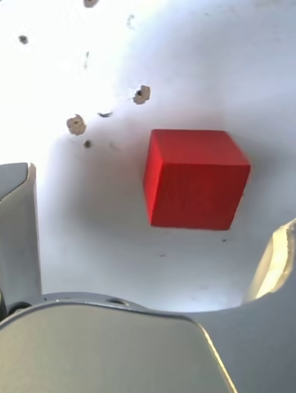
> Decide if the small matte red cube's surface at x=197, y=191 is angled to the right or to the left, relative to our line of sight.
Right
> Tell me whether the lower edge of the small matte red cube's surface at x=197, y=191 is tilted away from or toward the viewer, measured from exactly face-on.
Away
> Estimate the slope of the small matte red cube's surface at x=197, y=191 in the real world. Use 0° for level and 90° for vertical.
2°
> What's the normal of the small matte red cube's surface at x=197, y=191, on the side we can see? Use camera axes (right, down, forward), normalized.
(0.08, 0.55, -0.83)
